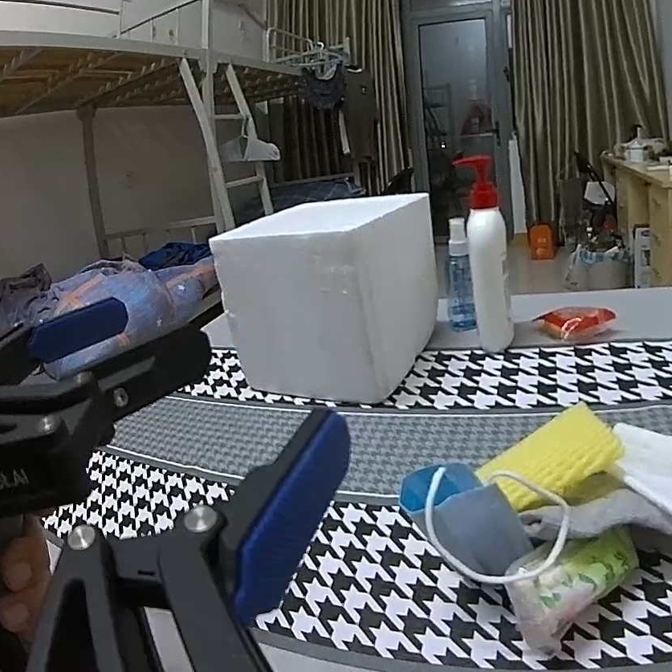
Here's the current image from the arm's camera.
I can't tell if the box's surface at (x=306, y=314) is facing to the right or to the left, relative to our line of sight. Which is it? left
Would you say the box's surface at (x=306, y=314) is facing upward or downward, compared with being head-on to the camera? down
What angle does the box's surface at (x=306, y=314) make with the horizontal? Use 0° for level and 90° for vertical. 90°
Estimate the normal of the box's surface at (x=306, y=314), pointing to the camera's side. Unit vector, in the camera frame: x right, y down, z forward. [-0.49, 0.42, -0.77]
